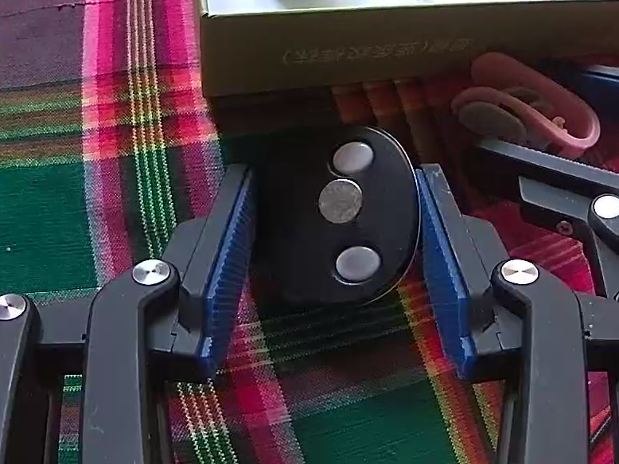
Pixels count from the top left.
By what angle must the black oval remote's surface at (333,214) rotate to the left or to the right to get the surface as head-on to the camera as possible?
Turn it right by 12 degrees

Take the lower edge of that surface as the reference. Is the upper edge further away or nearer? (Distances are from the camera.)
Further away

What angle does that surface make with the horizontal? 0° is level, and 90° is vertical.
24 degrees

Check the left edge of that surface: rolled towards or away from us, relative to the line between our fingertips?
Away

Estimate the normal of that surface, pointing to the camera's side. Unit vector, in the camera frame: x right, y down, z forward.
[-0.25, -0.17, -0.95]

